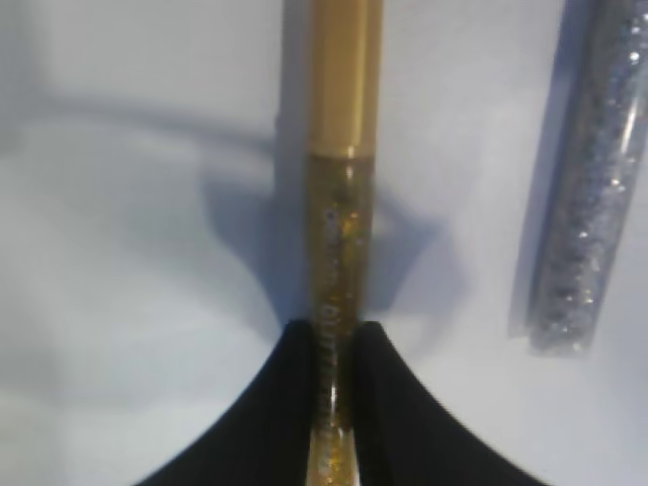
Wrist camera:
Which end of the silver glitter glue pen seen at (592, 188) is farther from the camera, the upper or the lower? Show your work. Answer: Ends: lower (555, 357); upper (633, 0)
Axis, upper to lower (right, down, forward): x=-0.01, y=0.91, z=0.41
Result: lower
